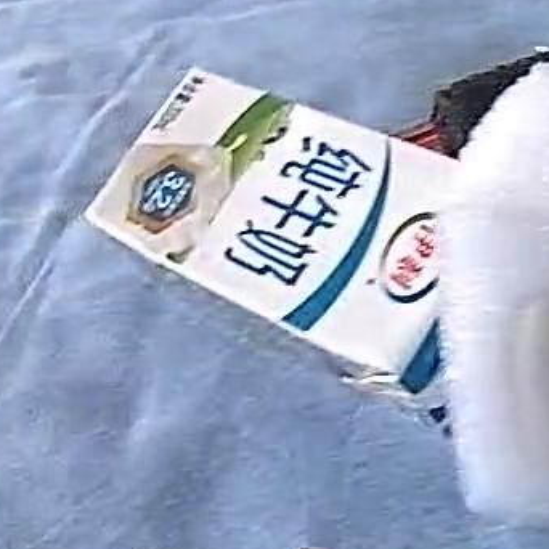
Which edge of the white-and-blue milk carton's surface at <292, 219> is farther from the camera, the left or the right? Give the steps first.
Normal (right, down, forward): x=-0.46, y=-0.46, z=-0.76
Result: Left
